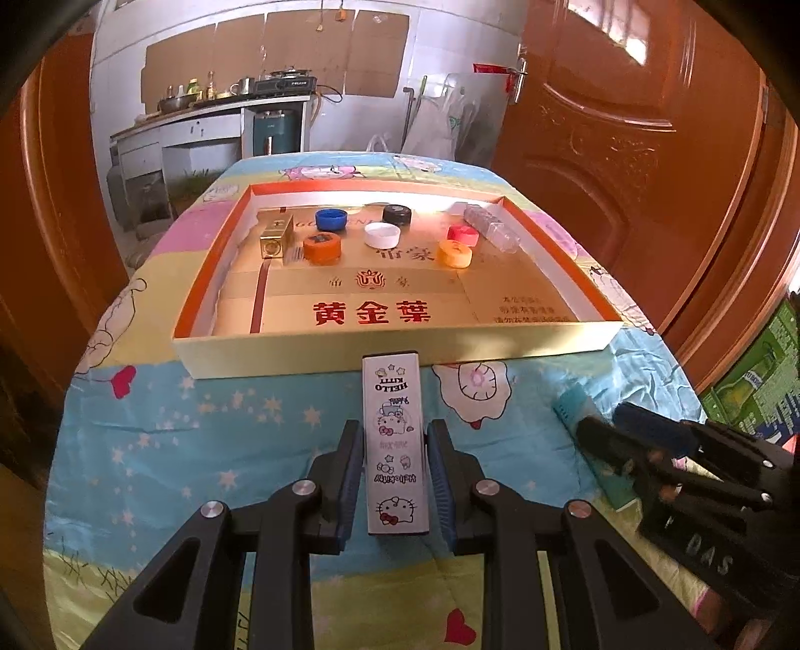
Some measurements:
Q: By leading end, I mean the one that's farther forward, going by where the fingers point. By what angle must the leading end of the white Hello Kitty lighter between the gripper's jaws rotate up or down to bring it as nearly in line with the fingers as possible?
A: turn it 51 deg down
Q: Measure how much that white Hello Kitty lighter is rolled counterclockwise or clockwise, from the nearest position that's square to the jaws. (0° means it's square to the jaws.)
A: 5 deg counterclockwise
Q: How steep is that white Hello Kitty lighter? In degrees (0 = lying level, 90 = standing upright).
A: 16 deg
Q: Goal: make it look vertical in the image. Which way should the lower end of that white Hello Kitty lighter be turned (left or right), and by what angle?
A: turn it 4 deg left
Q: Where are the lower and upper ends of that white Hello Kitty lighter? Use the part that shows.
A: (400,534) and (389,353)
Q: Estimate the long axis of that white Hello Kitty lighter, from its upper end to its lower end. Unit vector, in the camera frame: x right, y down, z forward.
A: x=0.07, y=0.88, z=-0.47
